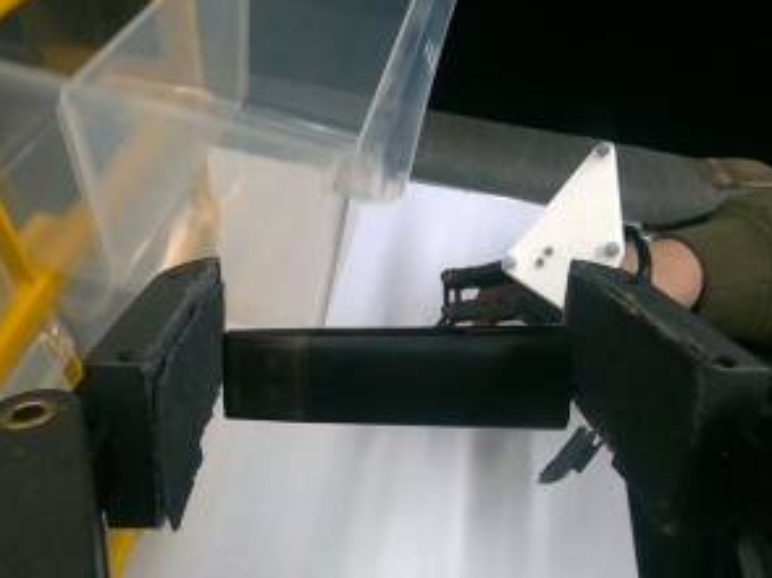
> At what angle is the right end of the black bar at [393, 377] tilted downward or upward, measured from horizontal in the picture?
1° up
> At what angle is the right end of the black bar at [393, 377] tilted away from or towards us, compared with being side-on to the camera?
4° away
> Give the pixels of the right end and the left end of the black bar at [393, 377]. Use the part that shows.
[571, 374] and [223, 379]
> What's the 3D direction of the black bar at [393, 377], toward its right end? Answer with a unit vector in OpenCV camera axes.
x=1.00, y=-0.02, z=0.05
